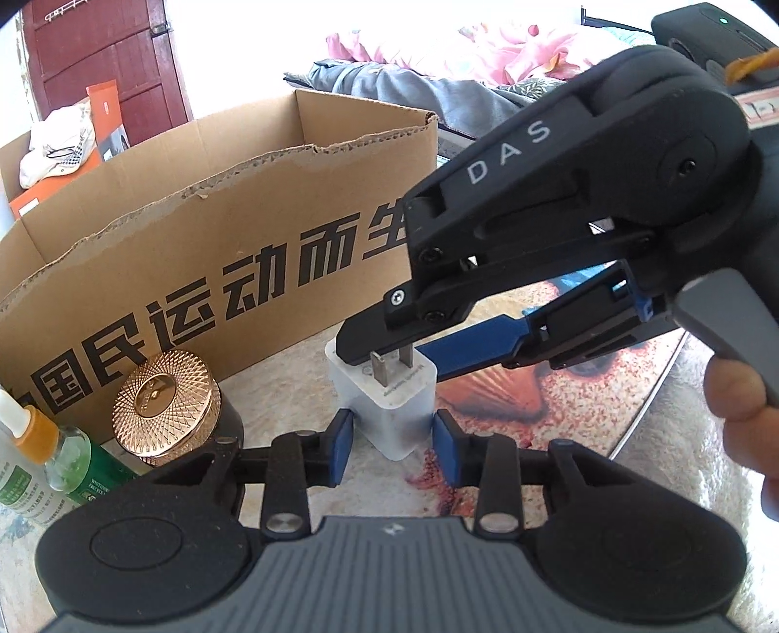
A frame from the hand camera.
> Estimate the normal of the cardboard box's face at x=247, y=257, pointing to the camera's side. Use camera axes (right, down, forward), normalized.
(0.54, 0.60, -0.60)
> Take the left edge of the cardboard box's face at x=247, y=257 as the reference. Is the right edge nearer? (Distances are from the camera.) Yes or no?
No
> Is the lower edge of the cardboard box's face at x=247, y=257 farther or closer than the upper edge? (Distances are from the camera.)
Farther
